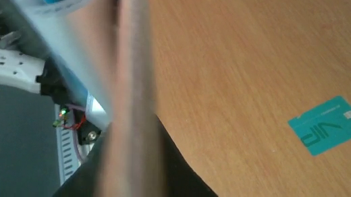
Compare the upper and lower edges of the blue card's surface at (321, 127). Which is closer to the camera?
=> the lower edge
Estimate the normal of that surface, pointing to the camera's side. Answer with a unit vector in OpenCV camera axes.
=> [-0.28, -0.29, -0.91]
